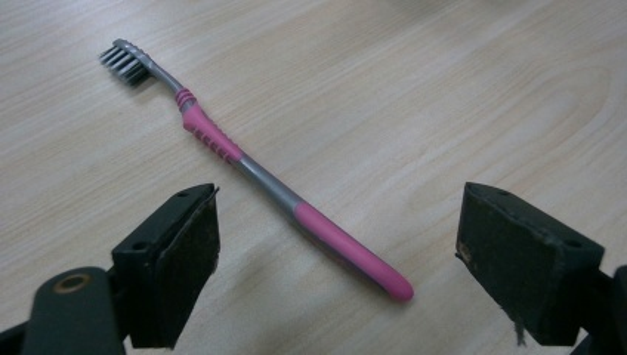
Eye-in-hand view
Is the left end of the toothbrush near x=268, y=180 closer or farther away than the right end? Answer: farther away
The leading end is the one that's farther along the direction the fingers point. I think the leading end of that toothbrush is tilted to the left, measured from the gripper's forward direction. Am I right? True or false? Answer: true
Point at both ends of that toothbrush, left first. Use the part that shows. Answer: x=112, y=43 and x=407, y=303
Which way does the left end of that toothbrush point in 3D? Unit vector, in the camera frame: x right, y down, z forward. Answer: (-0.73, -0.60, 0.34)
